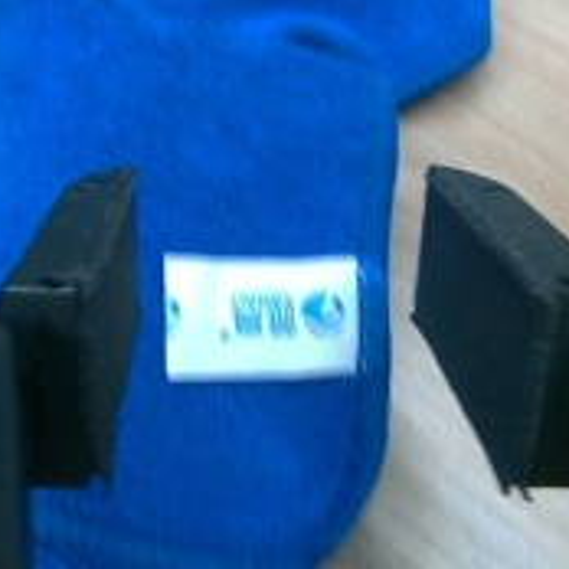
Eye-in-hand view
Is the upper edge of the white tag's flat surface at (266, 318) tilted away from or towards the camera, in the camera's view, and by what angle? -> 6 deg away
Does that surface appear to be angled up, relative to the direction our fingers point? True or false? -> true
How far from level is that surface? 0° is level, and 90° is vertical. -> 21 deg
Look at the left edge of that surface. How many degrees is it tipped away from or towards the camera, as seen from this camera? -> 8 deg towards
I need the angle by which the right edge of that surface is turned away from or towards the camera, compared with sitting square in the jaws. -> 4 deg away
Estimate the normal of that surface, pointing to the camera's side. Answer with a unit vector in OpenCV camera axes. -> [0.16, -0.15, -0.98]
